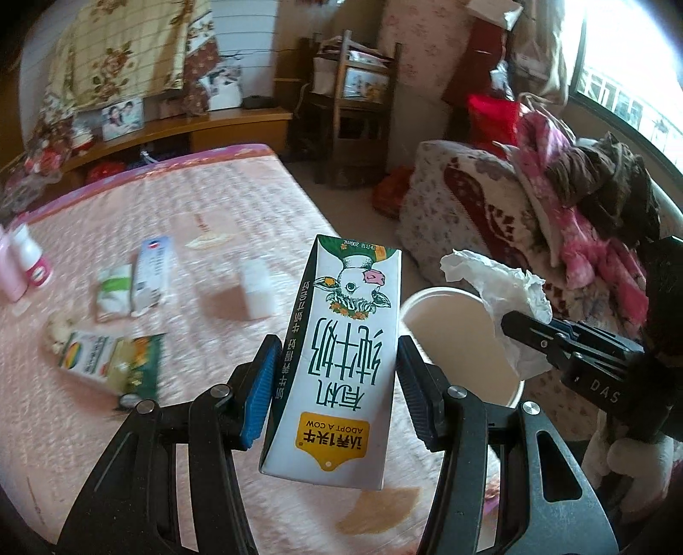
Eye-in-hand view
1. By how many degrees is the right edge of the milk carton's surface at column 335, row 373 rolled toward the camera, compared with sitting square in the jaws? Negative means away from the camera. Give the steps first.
Normal (right, down, forward): [0.13, -0.53, -0.84]
Line between the fingertips: [1.00, 0.01, 0.03]
Result: -6
